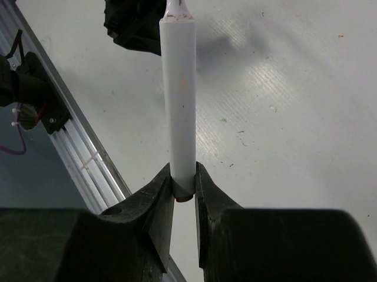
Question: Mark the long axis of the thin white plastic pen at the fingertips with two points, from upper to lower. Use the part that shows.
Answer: [175, 0] and [185, 201]

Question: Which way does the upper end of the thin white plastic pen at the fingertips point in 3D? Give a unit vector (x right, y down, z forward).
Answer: [-0.02, -0.80, -0.59]

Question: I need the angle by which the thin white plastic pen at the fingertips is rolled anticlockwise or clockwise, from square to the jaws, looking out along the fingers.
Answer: 0 deg

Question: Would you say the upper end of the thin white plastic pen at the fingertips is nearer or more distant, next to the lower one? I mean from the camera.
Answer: Nearer

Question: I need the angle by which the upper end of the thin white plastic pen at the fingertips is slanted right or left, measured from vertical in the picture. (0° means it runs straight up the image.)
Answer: Left by 3 deg

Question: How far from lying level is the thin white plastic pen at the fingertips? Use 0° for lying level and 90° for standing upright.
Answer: 34 deg

